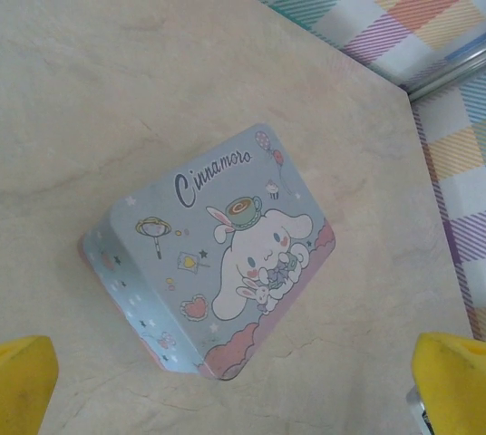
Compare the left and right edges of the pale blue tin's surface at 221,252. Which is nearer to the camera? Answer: The left edge
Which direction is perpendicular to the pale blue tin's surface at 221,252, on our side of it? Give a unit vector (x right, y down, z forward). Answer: x=0.62, y=-0.28, z=-0.73
